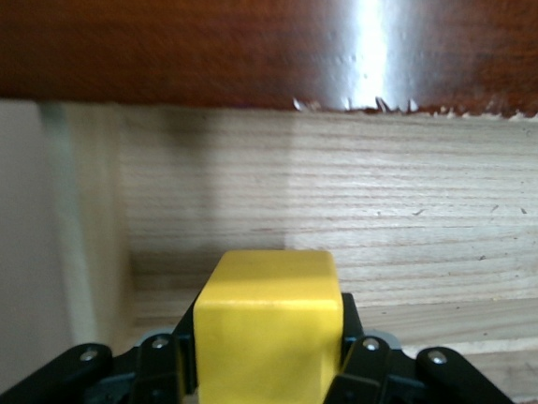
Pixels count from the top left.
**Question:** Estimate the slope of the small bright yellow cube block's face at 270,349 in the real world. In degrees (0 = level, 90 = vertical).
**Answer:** 7°

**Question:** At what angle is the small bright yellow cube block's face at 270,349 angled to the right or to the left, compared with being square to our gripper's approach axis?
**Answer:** 1° right

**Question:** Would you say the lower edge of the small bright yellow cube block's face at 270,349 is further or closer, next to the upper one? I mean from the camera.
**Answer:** further

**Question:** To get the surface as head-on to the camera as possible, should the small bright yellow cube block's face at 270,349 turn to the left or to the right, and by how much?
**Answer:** turn it 3° right

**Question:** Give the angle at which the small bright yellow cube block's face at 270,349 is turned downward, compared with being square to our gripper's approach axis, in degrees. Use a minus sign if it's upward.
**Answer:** 2

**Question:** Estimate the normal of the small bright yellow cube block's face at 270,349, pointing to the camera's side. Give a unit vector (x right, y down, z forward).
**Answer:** (-0.06, 0.21, -0.98)

